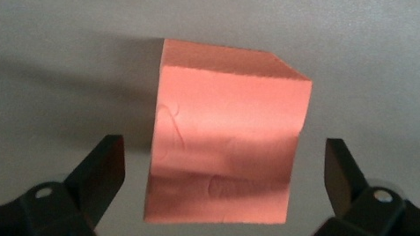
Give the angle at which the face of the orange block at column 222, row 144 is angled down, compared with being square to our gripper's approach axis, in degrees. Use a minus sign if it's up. 3
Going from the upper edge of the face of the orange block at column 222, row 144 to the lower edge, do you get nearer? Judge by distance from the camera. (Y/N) N
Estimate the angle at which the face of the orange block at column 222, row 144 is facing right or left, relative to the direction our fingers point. 14 degrees right.
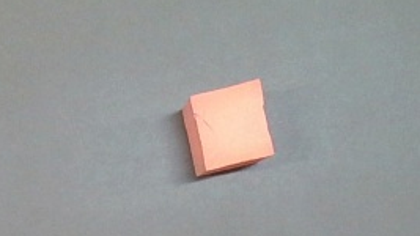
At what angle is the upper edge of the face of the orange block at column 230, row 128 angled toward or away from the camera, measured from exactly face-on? 4 degrees away.
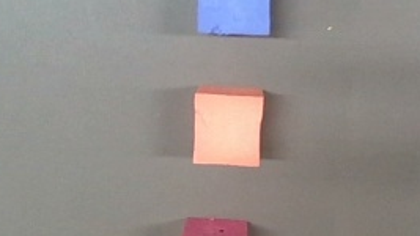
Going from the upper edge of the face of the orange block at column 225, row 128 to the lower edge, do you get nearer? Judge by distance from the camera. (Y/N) N
